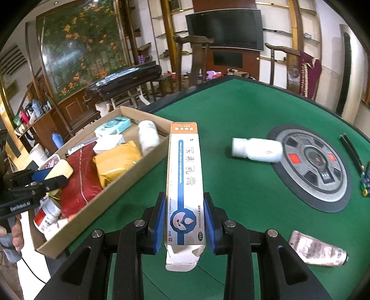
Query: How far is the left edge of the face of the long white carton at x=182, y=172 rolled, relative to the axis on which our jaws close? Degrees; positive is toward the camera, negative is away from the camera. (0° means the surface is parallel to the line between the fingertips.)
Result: 0
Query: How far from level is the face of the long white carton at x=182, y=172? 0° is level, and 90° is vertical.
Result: 12 degrees.
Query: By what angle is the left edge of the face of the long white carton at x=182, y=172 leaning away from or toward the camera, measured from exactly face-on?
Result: 0 degrees.
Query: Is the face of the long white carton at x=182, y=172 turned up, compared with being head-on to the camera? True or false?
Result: True.
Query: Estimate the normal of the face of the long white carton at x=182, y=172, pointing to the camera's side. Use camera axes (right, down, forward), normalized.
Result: (0.01, -0.63, -0.78)
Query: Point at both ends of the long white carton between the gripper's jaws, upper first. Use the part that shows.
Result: x=183, y=122 and x=186, y=271
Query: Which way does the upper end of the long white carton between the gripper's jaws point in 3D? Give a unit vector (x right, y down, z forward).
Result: (-0.02, -0.80, 0.60)
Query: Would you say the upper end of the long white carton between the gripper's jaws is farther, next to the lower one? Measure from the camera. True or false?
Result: True.
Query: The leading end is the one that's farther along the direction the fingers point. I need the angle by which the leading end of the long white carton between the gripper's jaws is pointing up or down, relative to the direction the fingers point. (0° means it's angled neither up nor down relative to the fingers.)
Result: Up by 42 degrees.
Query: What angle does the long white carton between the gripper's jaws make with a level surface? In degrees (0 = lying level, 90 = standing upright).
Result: 12 degrees.
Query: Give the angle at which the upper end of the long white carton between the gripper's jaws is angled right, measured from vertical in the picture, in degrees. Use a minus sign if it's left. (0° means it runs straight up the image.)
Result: -1
